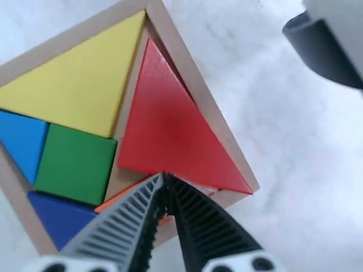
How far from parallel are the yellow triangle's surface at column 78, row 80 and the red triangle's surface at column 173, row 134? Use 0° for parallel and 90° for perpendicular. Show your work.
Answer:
Normal (right, down, forward): [0.03, 0.05, -1.00]
Other normal: [0.01, -0.01, -1.00]
Result: 3 degrees.
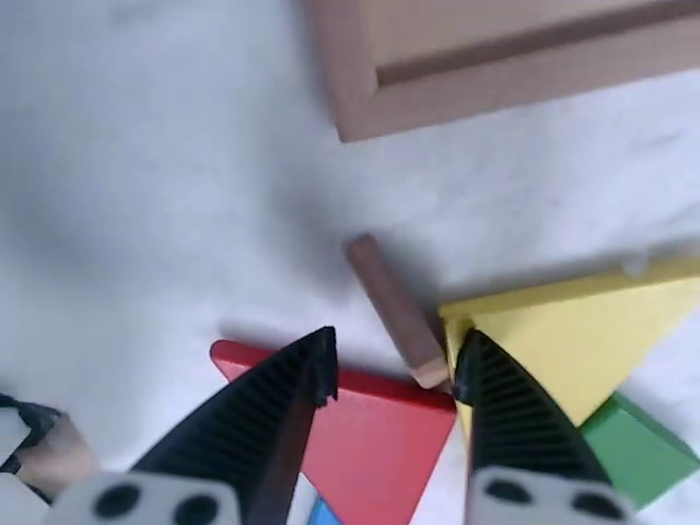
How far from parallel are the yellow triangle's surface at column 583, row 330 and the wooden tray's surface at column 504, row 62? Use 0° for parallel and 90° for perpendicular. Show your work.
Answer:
Normal (right, down, forward): [-0.06, 0.43, -0.90]
Other normal: [-0.05, 0.41, -0.91]
Result: 1 degree.
